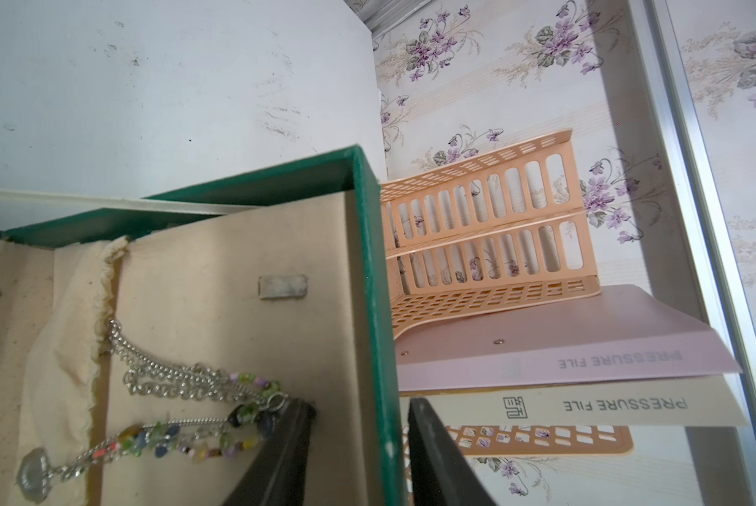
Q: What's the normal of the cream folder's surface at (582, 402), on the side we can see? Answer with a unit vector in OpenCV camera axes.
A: [-0.52, -0.02, -0.85]
